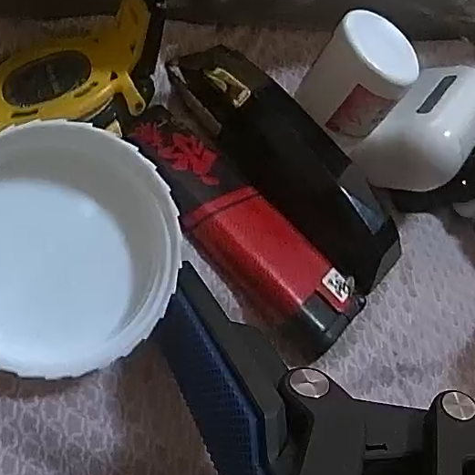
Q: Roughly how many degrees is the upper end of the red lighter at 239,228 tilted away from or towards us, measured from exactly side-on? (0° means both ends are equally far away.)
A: Away by 9°
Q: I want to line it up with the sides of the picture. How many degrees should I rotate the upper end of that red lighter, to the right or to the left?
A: Turn it right by 40°
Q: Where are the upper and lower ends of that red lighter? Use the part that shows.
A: 140,114 and 332,344
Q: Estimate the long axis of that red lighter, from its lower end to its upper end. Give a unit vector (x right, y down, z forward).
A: [-0.65, -0.75, 0.14]
